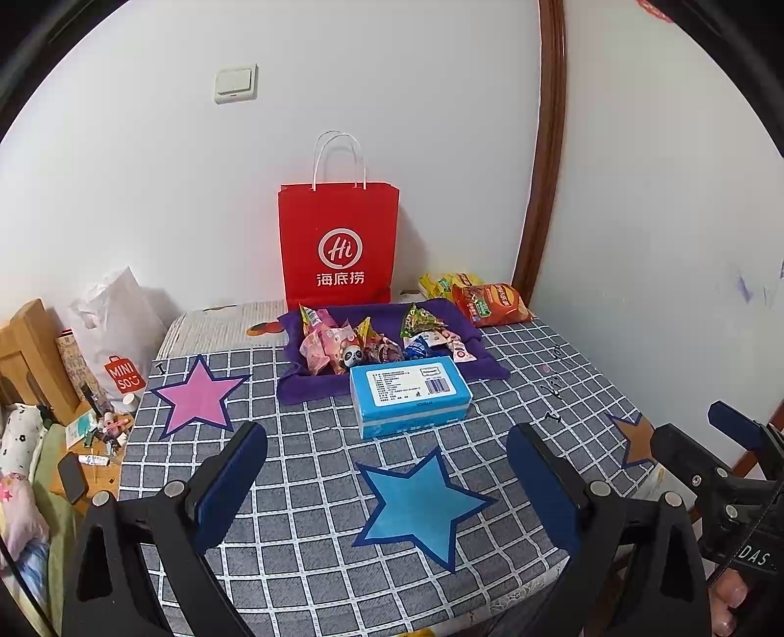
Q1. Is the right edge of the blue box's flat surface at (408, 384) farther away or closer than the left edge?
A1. farther away

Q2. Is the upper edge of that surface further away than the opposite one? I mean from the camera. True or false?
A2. true

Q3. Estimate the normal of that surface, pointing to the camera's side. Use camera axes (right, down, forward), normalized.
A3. x=0.09, y=-0.81, z=-0.58

